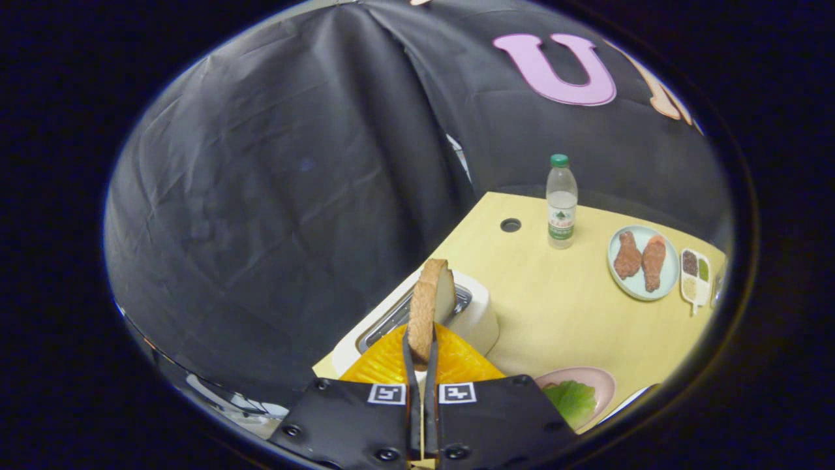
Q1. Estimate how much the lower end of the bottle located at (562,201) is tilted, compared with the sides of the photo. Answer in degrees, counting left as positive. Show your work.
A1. Ends: lower (559,248); upper (559,154)
Result: 0

